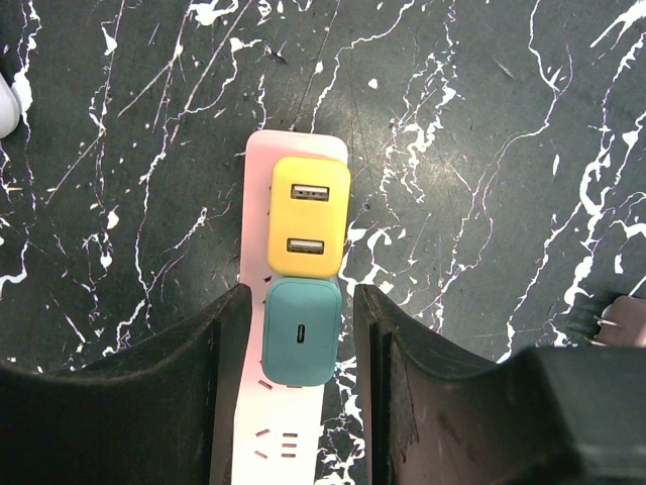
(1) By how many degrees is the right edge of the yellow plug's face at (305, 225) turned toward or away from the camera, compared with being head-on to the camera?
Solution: 3° toward.
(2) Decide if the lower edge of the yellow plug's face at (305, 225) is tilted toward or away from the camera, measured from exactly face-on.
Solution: Away.
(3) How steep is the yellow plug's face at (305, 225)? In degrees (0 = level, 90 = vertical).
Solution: 2°.
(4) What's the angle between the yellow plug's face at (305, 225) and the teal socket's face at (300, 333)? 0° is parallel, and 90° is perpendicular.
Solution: 2°.
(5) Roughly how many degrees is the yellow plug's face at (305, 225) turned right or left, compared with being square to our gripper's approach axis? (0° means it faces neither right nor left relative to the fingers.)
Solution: 2° left.
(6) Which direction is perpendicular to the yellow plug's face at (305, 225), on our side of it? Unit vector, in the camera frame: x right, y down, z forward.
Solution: [0.00, 0.25, -0.97]
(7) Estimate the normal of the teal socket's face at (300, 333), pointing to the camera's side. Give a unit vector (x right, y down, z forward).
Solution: [0.03, 0.23, -0.97]
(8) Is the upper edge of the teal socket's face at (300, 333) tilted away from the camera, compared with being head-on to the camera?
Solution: No.
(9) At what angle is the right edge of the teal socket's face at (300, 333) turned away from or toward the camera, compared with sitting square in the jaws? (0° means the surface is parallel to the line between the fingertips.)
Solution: 0°.
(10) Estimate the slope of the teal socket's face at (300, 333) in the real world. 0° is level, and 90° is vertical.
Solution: 1°.
